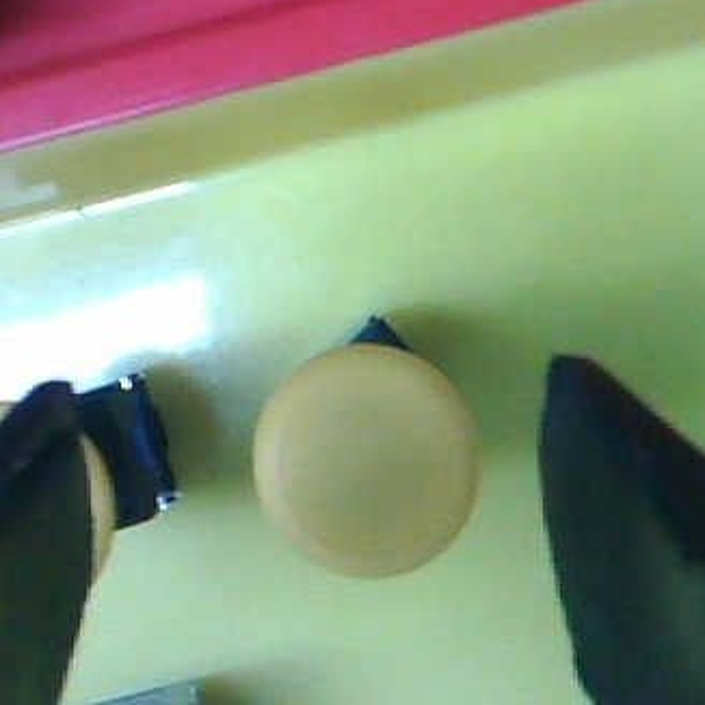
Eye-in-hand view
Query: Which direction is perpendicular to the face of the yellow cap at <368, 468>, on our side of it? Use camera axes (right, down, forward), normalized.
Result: (-0.03, 0.08, -1.00)
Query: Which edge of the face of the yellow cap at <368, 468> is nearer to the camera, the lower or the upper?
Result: upper
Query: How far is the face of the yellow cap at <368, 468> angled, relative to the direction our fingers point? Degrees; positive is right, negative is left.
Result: -4
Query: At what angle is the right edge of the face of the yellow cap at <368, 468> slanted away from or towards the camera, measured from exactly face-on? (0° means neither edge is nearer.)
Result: 1° towards
